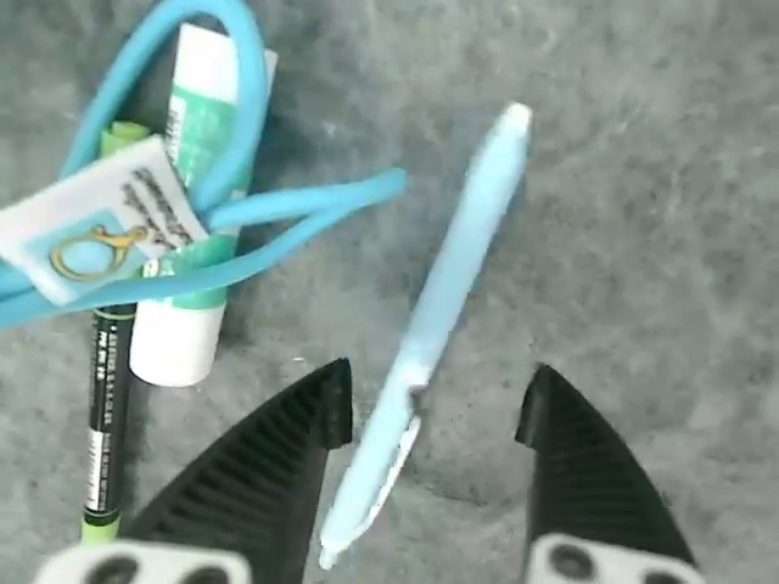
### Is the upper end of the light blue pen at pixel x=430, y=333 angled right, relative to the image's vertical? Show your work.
Ends: upper x=523, y=105; lower x=333, y=572
Result: Yes.

